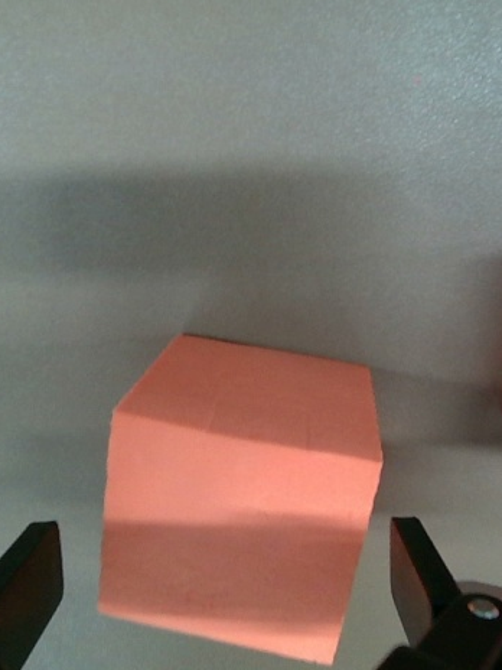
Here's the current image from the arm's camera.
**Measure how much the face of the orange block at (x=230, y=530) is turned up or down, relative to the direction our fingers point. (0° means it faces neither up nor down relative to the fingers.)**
8° down.

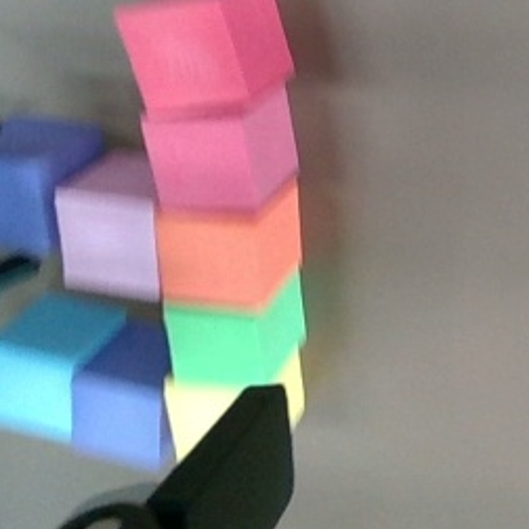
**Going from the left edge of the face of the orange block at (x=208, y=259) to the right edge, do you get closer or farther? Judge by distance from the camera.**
Closer.

